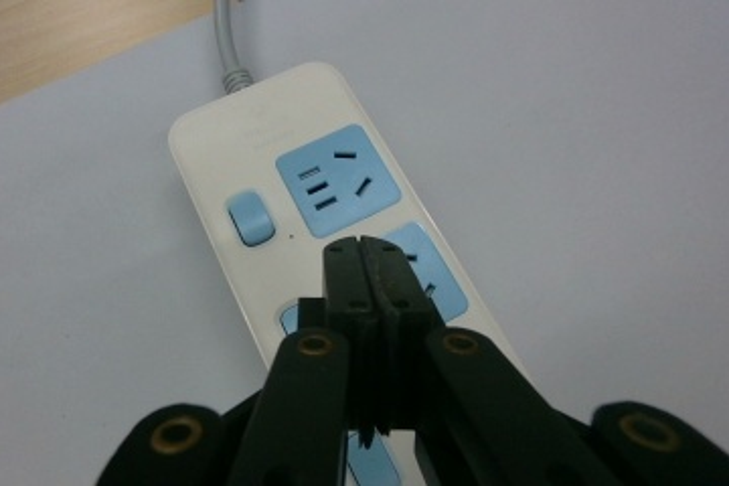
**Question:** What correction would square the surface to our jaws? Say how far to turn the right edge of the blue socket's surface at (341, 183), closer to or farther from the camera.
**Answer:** turn it farther from the camera by 1 degree

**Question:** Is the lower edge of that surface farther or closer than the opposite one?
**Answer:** closer

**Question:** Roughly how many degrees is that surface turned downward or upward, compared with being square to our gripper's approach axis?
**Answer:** up by 35 degrees

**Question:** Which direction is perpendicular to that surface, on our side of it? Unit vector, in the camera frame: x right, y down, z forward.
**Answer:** [0.07, -0.31, -0.95]

